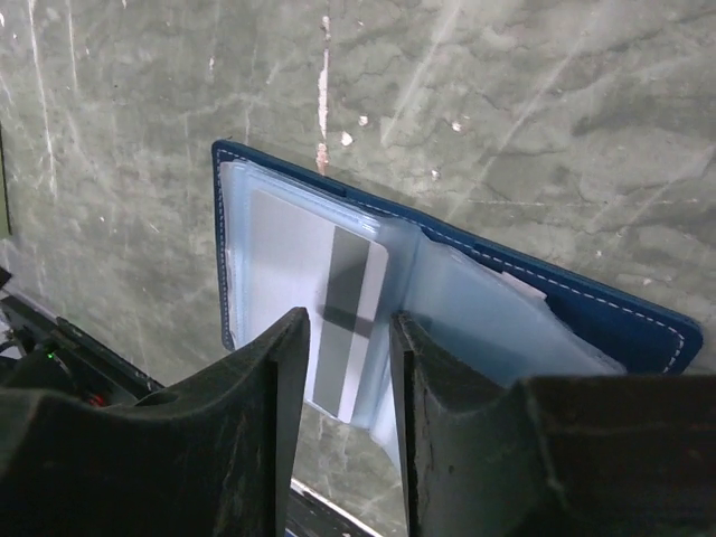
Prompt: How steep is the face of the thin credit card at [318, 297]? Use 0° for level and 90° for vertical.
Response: 2 degrees

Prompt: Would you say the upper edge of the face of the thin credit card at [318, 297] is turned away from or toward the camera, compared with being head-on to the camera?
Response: toward

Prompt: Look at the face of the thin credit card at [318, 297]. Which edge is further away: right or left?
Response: left

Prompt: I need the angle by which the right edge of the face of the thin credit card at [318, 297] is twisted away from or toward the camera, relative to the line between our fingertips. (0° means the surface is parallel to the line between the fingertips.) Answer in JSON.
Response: {"direction": "toward", "degrees": 33}

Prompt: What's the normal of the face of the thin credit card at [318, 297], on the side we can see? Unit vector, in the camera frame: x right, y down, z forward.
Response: [-0.56, 0.40, -0.73]

